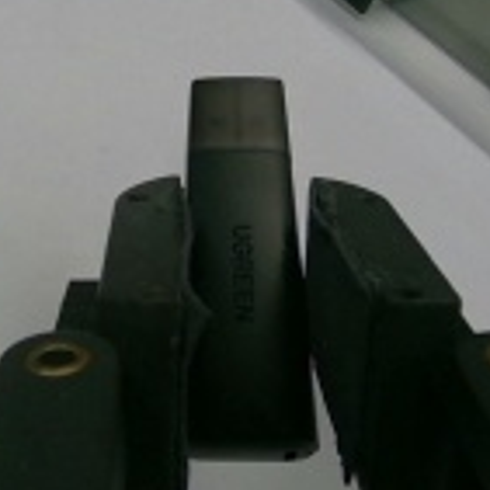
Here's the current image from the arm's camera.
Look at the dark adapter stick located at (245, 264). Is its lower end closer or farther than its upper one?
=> Closer
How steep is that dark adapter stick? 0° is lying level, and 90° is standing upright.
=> 12°
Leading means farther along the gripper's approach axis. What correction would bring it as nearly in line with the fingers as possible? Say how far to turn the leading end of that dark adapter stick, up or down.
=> Turn it down by 45°
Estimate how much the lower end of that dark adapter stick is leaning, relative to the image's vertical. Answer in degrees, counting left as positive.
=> -3
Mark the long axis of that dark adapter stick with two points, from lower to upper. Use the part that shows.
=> (257, 457) and (235, 79)
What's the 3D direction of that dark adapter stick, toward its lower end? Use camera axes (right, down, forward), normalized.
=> [0.05, 0.92, -0.39]
